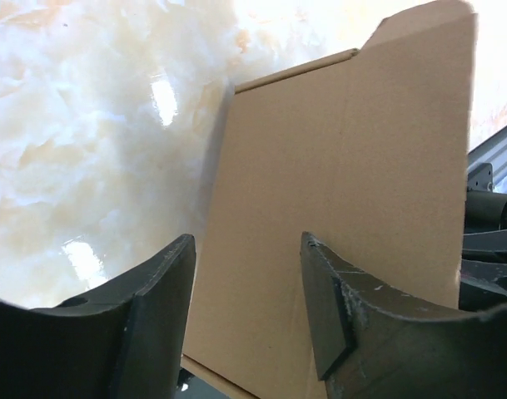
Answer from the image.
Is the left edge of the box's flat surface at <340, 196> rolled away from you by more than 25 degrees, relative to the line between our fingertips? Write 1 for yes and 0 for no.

1

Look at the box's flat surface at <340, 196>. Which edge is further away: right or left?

Left

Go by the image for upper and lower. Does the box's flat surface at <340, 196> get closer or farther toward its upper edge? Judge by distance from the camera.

Farther

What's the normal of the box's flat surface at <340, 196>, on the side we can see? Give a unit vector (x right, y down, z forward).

[-0.73, -0.24, -0.64]

